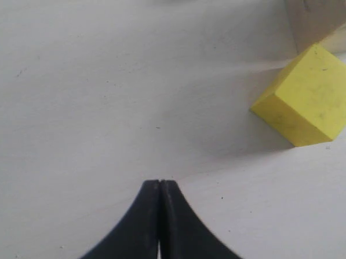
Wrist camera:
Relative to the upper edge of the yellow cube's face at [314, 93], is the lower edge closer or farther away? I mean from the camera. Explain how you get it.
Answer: Normal (right, down, forward): x=0.06, y=-0.15, z=-0.99
Result: closer
